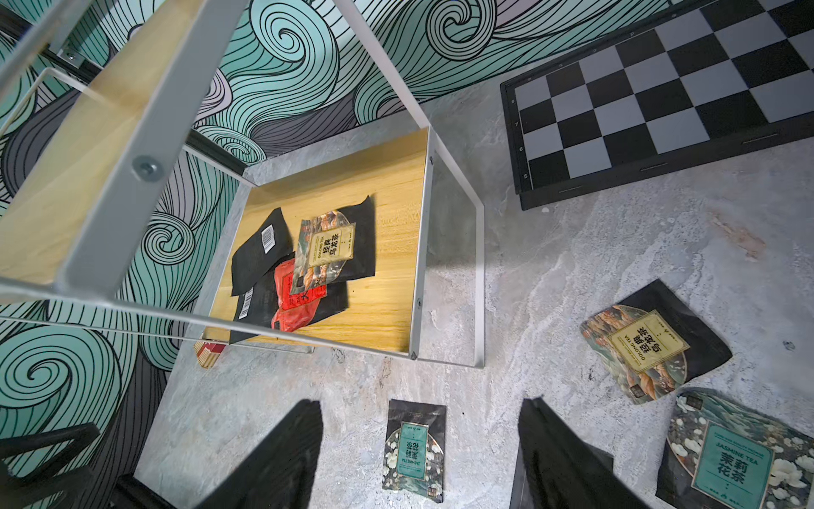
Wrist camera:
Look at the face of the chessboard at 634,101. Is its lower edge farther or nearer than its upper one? nearer
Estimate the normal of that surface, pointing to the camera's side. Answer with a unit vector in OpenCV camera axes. [-0.47, -0.35, -0.81]
